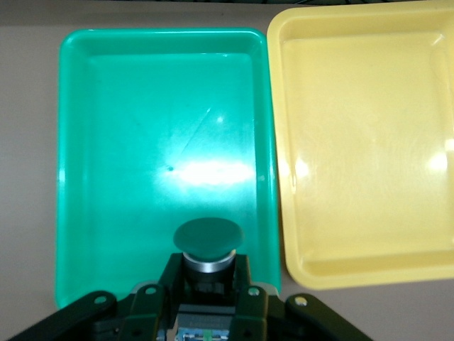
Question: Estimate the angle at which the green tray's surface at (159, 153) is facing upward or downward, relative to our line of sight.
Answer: 8 deg up

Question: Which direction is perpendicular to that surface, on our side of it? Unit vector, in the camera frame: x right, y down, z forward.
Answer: (0.03, -0.08, -1.00)

